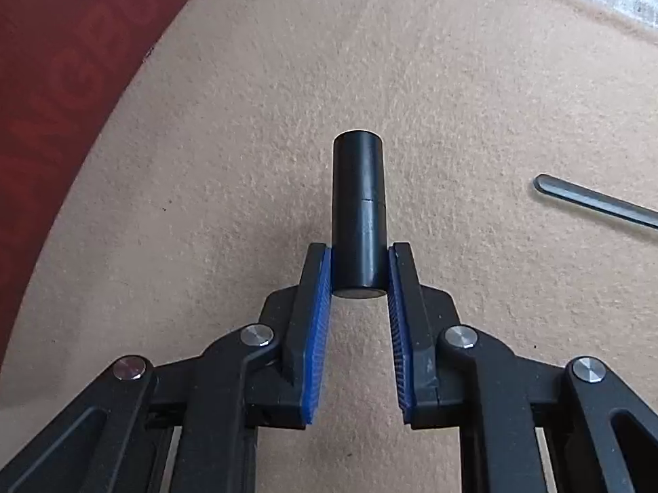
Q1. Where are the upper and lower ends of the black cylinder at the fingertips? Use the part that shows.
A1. (359, 130) and (359, 298)

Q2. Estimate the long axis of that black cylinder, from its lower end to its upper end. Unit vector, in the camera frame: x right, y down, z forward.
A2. (0.03, -0.94, 0.33)

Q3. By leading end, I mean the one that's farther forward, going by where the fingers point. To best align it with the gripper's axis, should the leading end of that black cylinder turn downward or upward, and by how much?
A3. Turn it down by 42°.

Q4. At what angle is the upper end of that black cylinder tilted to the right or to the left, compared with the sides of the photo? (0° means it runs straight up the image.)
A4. 0°.

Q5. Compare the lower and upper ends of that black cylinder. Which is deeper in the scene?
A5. Upper.

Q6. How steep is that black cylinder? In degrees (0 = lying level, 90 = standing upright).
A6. 8°.

